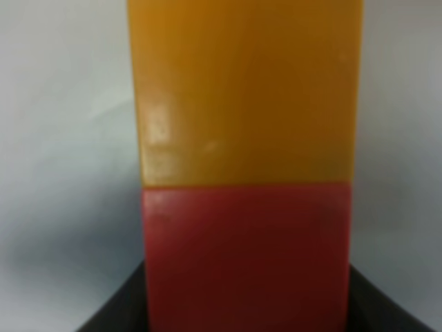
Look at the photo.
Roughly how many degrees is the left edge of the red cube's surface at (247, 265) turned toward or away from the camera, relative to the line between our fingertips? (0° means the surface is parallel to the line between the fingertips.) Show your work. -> Normal (right, down, forward): (0.03, 0.28, -0.96)
Line between the fingertips: (1.00, 0.01, 0.03)
Result: 0 degrees
